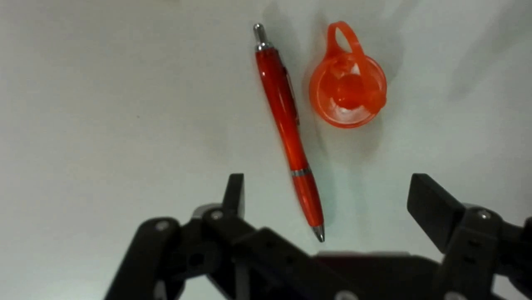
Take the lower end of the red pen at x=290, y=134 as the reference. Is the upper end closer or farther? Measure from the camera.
Closer.
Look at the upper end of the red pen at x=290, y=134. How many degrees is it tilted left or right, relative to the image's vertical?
Left by 16°.
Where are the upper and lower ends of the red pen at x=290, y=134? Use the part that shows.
x=257, y=23 and x=321, y=242
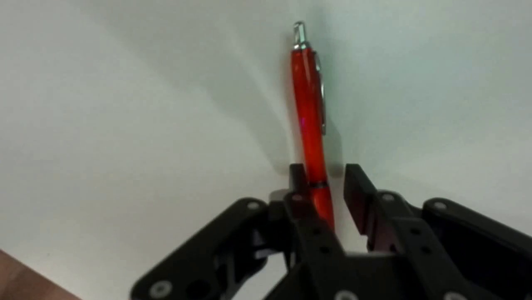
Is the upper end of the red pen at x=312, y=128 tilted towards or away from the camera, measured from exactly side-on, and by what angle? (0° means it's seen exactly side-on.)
Towards by 6°.
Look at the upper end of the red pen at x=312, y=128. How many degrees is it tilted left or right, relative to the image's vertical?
Left by 7°.
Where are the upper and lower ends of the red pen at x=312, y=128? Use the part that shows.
x=299, y=21 and x=323, y=230
